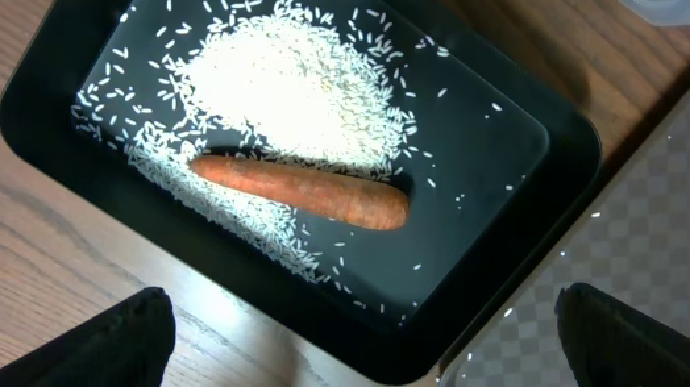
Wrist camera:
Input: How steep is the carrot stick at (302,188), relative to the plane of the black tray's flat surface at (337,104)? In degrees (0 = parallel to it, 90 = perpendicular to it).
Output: 4 degrees.
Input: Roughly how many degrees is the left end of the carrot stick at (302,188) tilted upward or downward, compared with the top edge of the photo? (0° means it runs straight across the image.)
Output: Up by 13 degrees.
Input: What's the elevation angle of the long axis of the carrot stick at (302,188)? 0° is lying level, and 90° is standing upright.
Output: 4 degrees.
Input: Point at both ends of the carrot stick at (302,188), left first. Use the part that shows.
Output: (190,162) and (407,213)
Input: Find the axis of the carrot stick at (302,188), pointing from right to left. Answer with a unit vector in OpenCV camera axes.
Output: x=-0.97, y=-0.23, z=0.04
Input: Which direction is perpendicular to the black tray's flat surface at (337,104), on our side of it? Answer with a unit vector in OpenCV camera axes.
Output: x=-0.03, y=0.27, z=-0.96
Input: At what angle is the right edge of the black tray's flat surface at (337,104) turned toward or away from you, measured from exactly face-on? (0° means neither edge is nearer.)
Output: Toward by 3 degrees.
